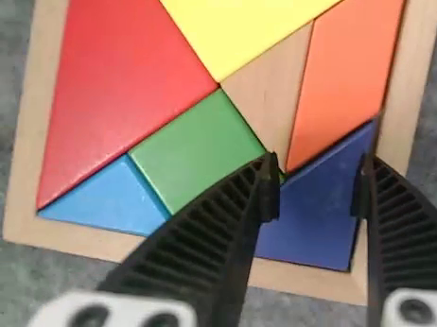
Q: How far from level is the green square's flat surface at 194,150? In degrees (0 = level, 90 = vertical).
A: 0°
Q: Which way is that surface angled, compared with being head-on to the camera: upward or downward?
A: downward
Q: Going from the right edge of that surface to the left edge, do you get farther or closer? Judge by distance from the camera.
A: farther
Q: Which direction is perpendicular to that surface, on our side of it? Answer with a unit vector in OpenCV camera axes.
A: [-0.18, 0.21, -0.96]
